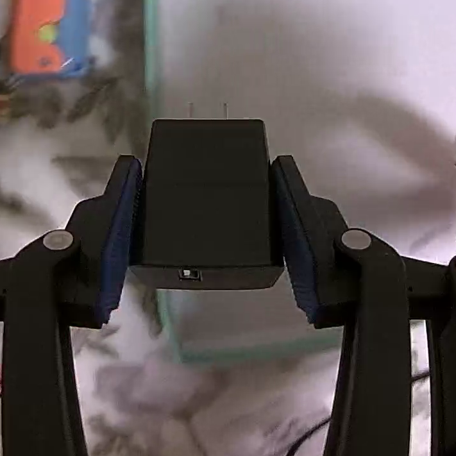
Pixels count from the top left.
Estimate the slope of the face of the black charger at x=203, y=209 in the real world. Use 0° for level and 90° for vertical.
22°
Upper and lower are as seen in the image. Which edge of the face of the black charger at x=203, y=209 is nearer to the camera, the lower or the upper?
the lower edge
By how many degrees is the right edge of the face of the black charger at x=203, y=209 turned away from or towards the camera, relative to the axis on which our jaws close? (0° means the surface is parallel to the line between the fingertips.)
3° towards the camera
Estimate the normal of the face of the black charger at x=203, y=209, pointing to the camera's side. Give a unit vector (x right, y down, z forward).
[0.02, -0.25, -0.97]
